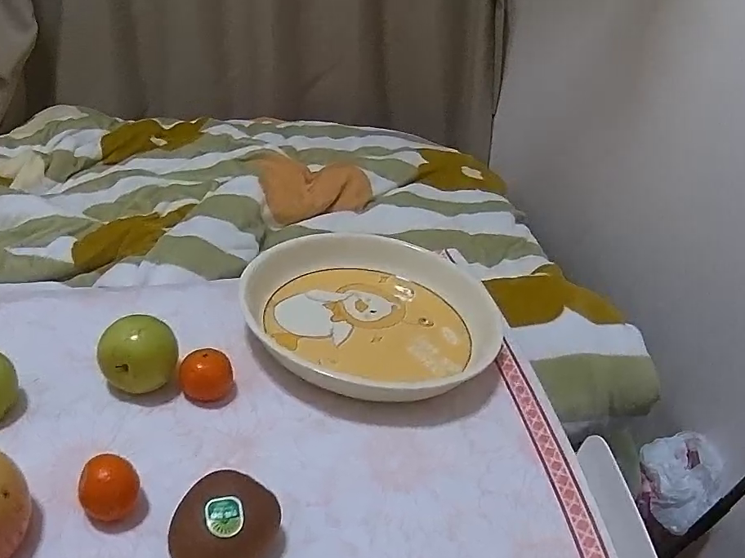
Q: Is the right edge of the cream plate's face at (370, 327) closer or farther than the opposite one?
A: Farther.
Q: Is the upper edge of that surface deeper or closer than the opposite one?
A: Deeper.
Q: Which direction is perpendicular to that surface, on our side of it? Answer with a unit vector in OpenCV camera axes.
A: (0.15, -0.83, -0.53)
